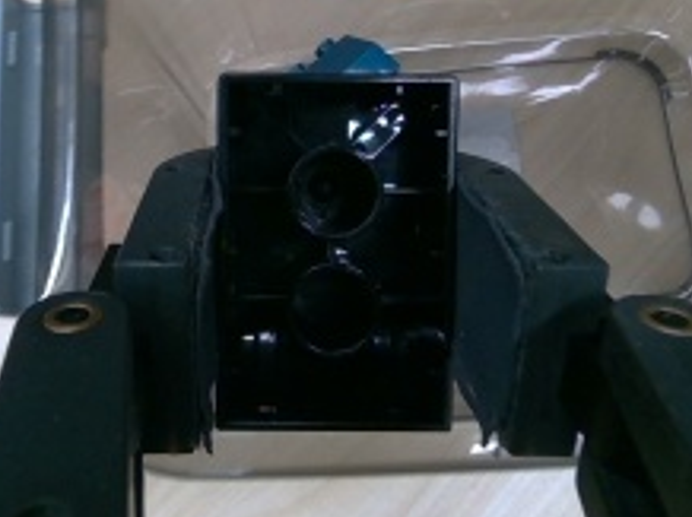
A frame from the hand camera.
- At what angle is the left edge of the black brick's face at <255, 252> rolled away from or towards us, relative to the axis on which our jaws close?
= 2° away
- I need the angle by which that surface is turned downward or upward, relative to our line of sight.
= 4° down
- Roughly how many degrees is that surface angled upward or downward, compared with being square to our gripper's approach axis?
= 19° up
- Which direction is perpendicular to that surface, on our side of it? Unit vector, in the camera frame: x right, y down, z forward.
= [0.08, 0.09, -0.99]
